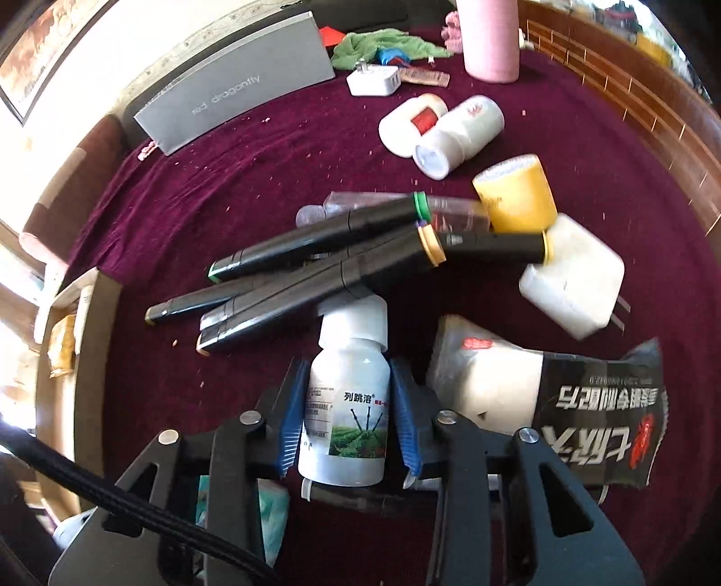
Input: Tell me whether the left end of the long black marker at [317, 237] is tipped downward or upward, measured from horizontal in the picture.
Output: downward
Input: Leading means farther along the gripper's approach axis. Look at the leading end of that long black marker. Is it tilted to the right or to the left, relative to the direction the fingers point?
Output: to the left
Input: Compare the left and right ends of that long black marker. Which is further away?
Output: the left end
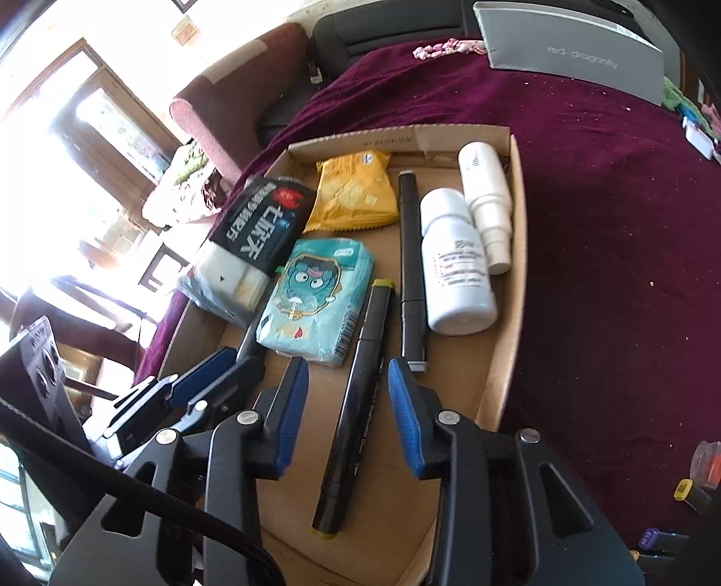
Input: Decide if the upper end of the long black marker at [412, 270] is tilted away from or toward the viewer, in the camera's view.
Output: away from the viewer
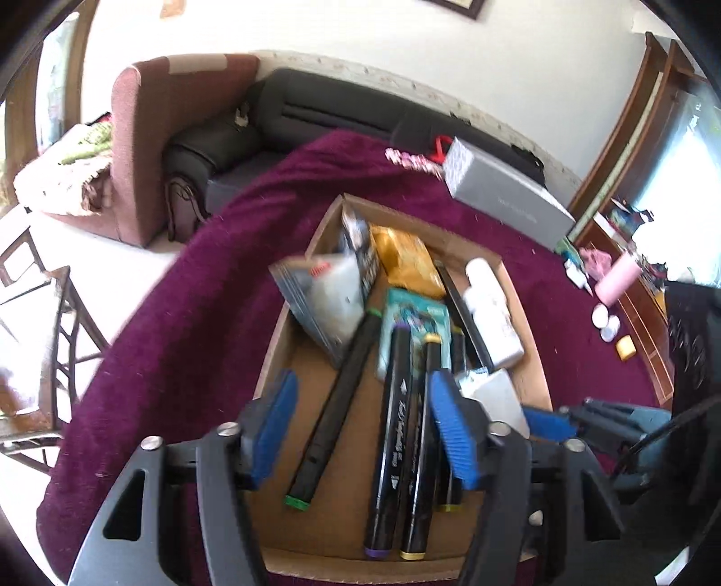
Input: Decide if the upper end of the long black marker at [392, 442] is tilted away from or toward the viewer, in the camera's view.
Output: away from the viewer
